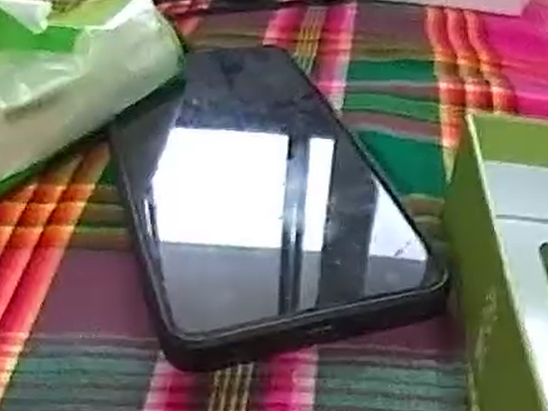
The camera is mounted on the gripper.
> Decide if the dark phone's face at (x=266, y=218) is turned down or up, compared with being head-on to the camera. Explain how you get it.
Normal (right, down, forward): x=0.02, y=-0.82, z=-0.57
Result: Up
